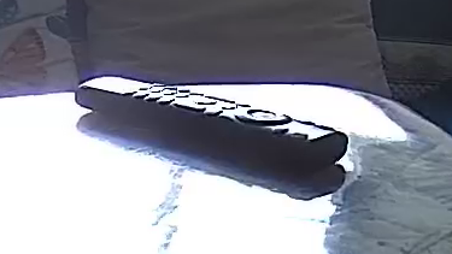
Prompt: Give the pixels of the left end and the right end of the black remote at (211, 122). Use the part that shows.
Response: (77, 91) and (344, 158)

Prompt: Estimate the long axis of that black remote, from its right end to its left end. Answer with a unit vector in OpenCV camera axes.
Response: [-0.79, -0.20, 0.58]

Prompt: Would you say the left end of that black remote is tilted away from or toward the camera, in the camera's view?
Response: Away from the camera.

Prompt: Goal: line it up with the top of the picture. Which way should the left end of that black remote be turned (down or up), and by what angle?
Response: Turn it 14 deg down.

